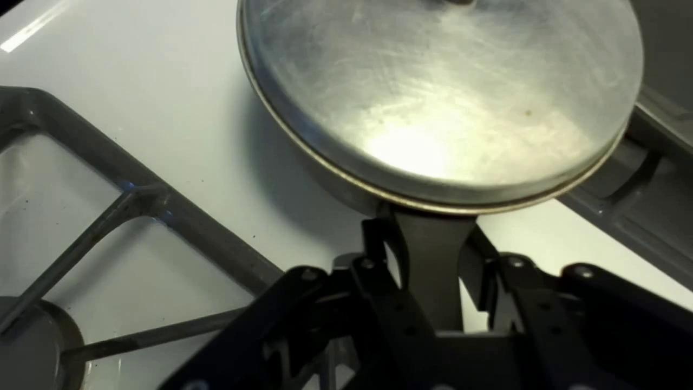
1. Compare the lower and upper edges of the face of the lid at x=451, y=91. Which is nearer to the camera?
lower
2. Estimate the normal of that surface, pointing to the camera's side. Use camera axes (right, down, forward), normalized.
(0.06, -0.28, -0.96)
